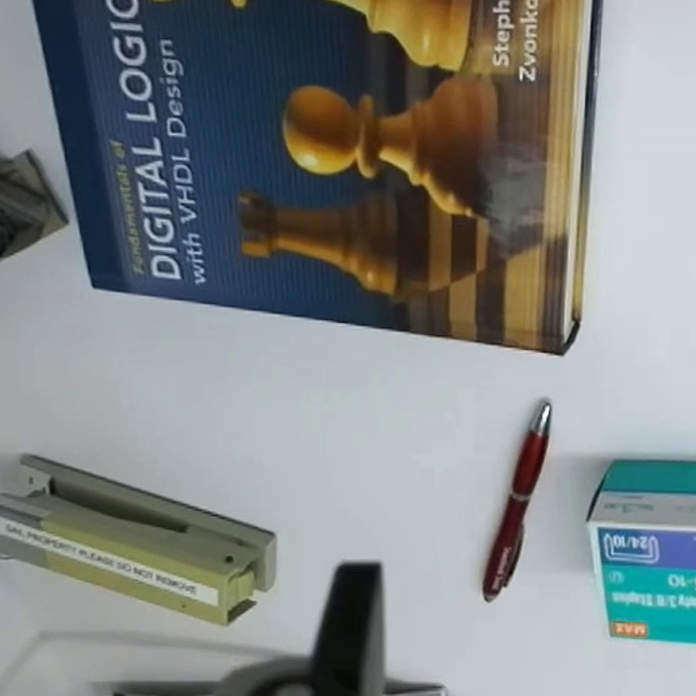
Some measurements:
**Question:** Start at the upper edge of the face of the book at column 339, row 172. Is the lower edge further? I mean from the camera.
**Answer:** yes

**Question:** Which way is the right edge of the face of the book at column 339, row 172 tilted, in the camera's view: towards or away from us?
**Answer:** towards us

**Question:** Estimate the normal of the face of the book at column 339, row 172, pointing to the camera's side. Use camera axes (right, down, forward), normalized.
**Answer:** x=-0.41, y=0.37, z=-0.83

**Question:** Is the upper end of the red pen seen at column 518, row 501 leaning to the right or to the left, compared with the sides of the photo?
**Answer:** to the right

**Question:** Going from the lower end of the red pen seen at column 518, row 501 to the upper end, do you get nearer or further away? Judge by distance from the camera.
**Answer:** nearer

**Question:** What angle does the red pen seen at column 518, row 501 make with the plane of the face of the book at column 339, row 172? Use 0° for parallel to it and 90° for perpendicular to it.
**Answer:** 1 degree

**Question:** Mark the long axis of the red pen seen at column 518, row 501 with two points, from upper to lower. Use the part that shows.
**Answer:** column 546, row 400 and column 490, row 602

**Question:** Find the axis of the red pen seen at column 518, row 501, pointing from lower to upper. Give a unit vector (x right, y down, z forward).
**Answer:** x=0.13, y=-0.87, z=-0.47

